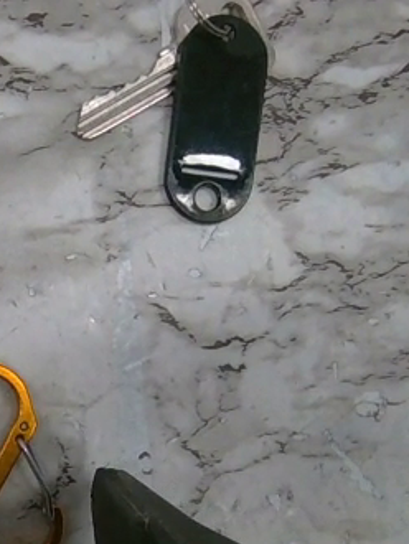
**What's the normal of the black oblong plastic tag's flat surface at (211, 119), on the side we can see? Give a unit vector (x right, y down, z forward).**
(0.37, -0.11, -0.92)

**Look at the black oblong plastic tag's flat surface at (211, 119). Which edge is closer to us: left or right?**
left

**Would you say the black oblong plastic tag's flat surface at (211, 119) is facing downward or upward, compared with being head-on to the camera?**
up

